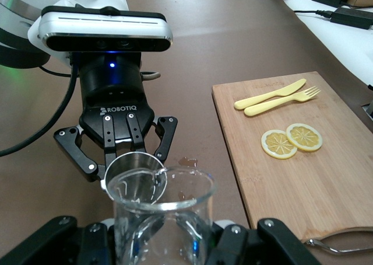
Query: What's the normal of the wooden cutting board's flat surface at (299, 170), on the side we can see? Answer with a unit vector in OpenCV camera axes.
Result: [-0.09, -0.65, -0.76]
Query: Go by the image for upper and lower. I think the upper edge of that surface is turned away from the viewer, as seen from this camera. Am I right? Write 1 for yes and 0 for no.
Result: 1
